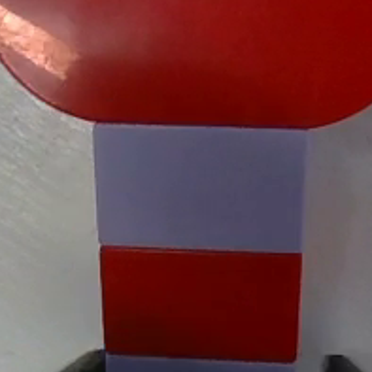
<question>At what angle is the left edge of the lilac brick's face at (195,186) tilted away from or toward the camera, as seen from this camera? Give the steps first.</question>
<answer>Normal (right, down, forward): (-0.09, 0.42, -0.90)
Result: 5 degrees away.</answer>
